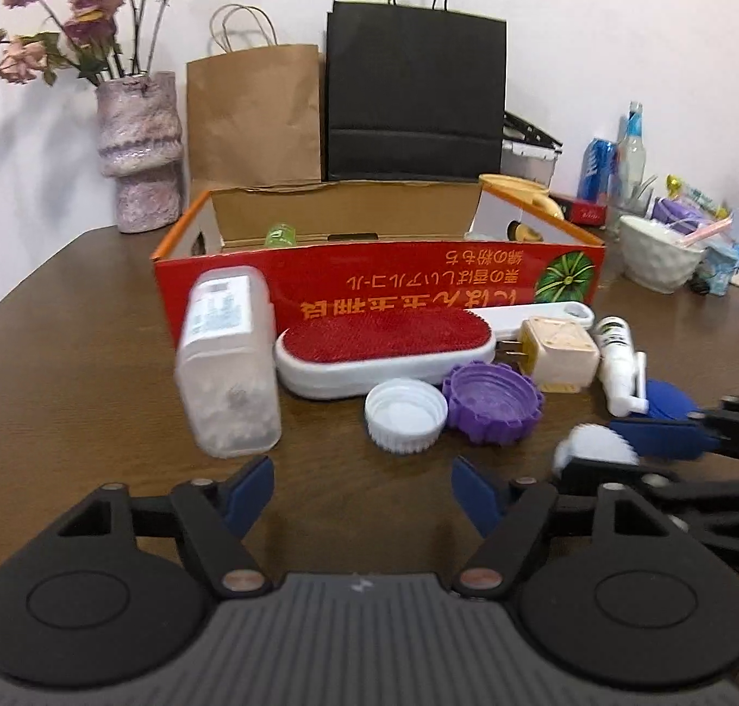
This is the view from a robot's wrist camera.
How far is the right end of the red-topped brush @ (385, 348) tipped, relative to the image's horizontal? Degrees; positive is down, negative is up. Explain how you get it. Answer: Ends: right (493, 328); left (277, 369)
Result: -11
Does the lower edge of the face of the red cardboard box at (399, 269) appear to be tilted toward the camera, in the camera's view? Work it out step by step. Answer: Normal (right, down, forward): x=0.22, y=0.57, z=-0.79
Result: no
